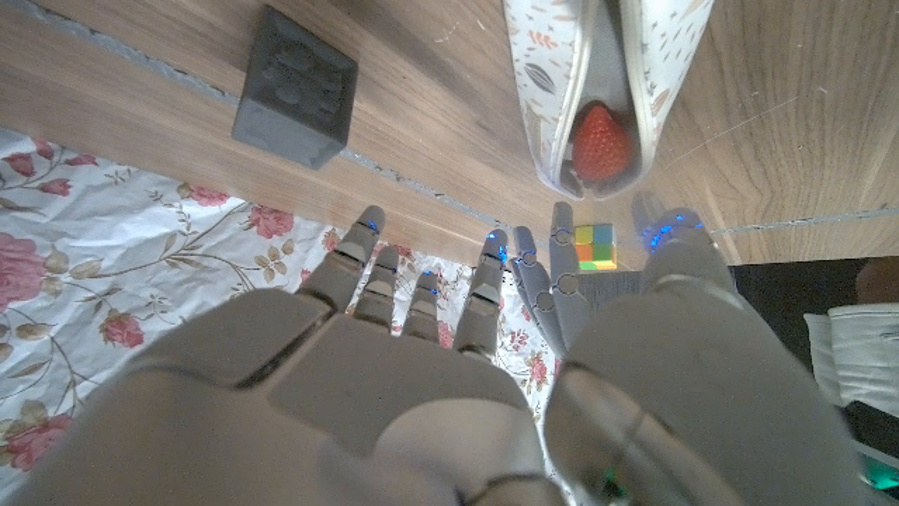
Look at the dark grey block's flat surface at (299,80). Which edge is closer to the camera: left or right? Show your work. Normal (right, down, forward): (0.65, -0.06, -0.76)
Result: left
